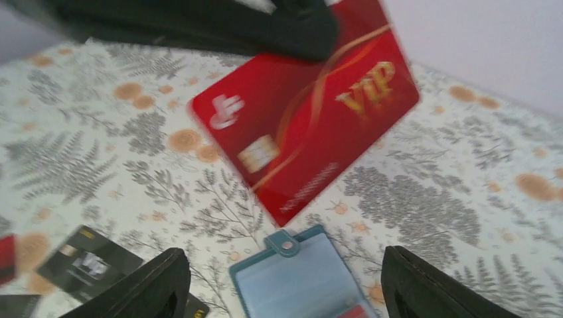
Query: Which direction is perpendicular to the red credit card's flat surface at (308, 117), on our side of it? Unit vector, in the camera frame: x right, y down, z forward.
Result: [0.44, 0.15, -0.89]
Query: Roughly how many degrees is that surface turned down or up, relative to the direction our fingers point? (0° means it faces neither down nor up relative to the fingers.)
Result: 14 deg up
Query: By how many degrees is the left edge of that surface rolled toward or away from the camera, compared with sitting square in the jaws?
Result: 28 deg toward
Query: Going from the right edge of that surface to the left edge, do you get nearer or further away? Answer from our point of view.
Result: nearer
